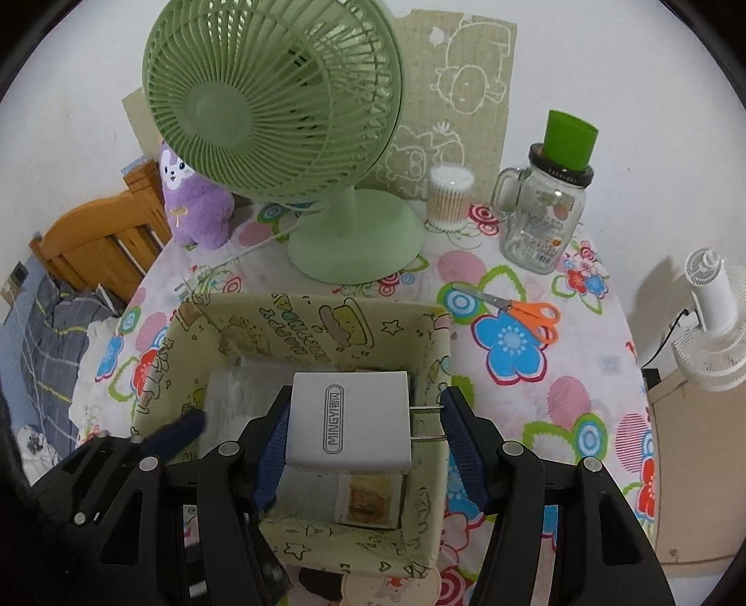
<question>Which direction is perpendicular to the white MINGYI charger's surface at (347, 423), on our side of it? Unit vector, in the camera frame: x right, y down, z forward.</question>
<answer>[-0.05, -0.63, -0.78]</answer>
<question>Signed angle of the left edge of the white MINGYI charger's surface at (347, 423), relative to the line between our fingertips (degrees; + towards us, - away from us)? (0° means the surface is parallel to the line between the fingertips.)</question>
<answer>-3</answer>
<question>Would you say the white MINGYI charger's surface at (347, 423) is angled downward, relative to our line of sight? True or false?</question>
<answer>false</answer>
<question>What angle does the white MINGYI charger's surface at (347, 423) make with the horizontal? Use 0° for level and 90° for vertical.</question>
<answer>2°</answer>
